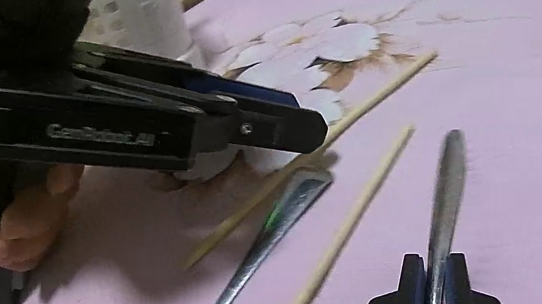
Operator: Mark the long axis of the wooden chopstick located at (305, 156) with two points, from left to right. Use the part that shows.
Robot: (184, 269) and (437, 53)
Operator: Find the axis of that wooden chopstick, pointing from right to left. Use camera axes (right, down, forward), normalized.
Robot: (-0.75, 0.59, -0.30)
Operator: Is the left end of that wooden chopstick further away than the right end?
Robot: no
